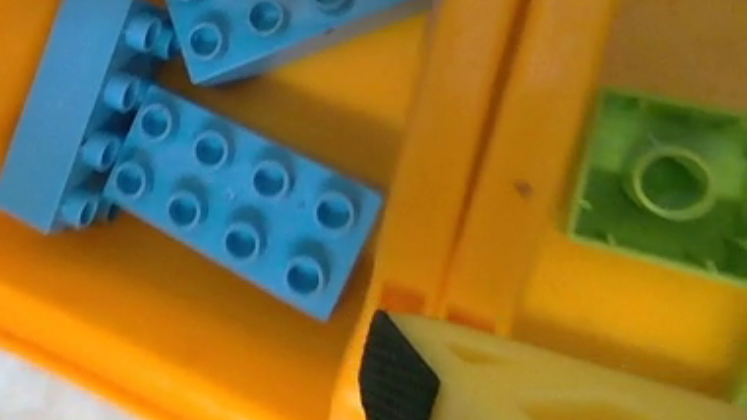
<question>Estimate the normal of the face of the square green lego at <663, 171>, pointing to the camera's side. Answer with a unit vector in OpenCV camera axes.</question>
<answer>x=-0.09, y=0.09, z=-0.99</answer>
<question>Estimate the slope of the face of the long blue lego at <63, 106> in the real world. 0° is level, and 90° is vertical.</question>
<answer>4°.</answer>
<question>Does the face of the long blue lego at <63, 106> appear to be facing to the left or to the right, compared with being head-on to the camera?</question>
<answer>Left.</answer>
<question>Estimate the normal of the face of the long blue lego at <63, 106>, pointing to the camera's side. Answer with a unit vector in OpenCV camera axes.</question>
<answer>x=-0.08, y=0.06, z=-1.00</answer>
